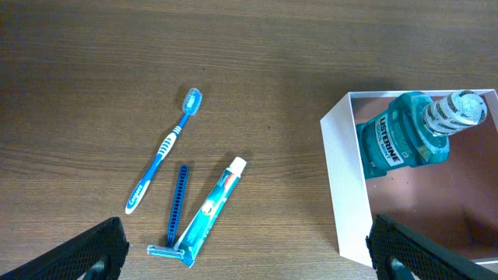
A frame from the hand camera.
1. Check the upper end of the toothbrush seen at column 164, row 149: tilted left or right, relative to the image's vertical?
right
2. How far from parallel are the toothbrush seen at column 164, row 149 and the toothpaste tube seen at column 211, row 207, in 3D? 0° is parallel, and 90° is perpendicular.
6 degrees
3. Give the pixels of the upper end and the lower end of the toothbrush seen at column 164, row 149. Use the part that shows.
column 200, row 91 and column 125, row 213
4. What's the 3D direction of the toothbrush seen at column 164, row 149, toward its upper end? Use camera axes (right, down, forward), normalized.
(0.44, -0.85, 0.29)
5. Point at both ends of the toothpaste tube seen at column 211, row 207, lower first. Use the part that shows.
column 177, row 264 and column 240, row 158
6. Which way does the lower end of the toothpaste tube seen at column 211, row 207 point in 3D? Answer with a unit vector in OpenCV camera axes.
(-0.50, 0.84, -0.21)
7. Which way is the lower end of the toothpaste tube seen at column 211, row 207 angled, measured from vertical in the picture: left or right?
left
